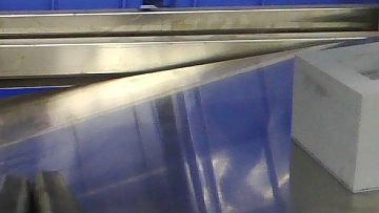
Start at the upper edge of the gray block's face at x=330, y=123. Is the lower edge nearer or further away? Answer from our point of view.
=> Further away
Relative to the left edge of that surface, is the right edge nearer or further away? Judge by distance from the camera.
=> Nearer
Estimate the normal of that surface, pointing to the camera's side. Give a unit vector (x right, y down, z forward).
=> [-0.94, 0.08, -0.34]
